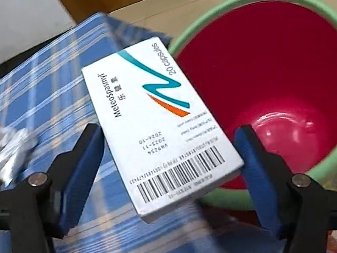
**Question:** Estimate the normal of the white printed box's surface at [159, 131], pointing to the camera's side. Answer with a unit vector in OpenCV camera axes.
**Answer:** (-0.10, -0.46, -0.88)

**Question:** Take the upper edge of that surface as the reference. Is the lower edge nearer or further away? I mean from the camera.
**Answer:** Nearer.

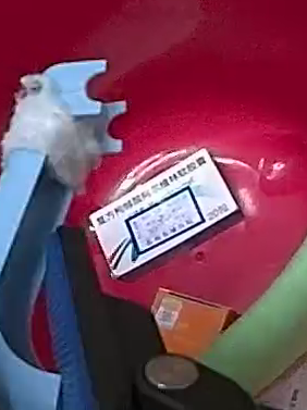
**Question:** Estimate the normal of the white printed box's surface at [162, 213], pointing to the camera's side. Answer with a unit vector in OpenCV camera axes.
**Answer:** (-0.30, -0.26, -0.92)

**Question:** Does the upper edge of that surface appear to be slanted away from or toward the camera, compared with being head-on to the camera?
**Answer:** Away.

